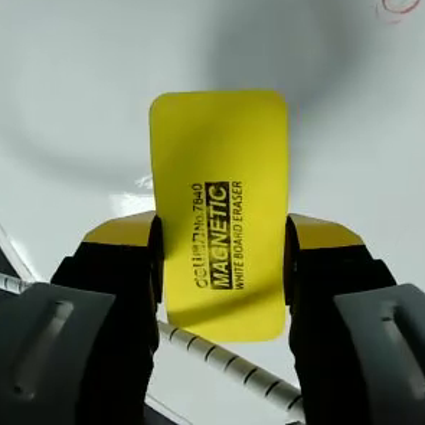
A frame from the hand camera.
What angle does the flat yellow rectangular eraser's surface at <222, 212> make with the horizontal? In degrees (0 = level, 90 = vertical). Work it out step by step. Normal (right, down, forward): [-0.09, 0.31, -0.95]
Up: [-0.04, 0.43, -0.90]
Result: 8 deg
